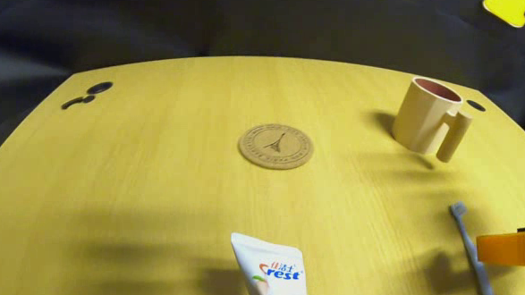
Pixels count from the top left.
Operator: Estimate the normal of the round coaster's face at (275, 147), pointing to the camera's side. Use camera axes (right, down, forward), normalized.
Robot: x=0.07, y=-0.77, z=-0.63
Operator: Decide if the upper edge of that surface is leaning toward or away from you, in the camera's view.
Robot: away from me
